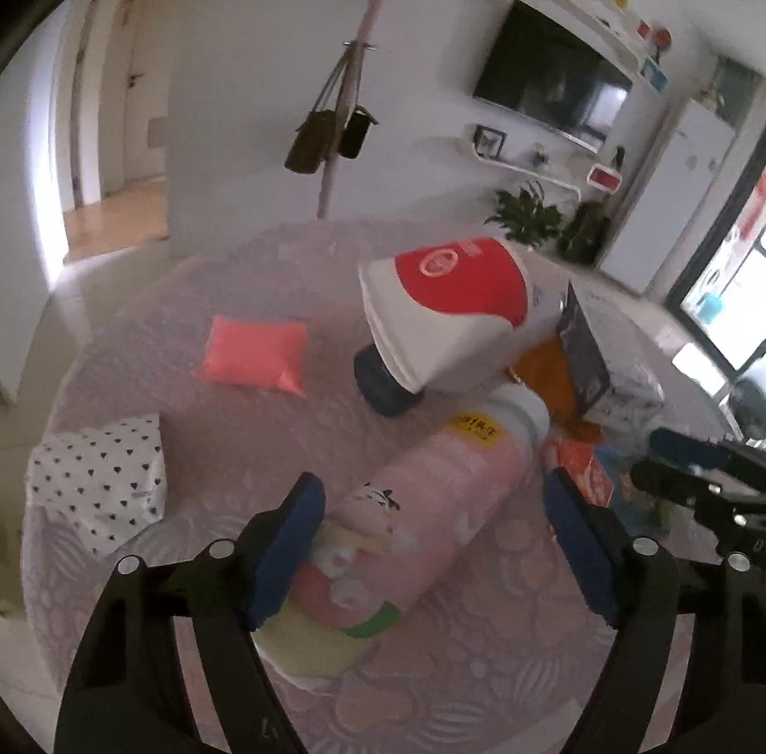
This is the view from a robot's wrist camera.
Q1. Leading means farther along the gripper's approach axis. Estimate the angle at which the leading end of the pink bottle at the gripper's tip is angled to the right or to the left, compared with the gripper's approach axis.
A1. 38° to the right

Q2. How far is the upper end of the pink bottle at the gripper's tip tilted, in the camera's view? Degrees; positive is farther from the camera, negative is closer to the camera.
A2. 36

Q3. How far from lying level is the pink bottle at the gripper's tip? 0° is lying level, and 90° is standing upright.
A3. 4°

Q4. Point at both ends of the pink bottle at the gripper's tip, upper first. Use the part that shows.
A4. (x=536, y=394) and (x=309, y=621)

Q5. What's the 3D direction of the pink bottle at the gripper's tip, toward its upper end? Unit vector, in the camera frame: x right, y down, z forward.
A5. (0.69, -0.40, 0.60)

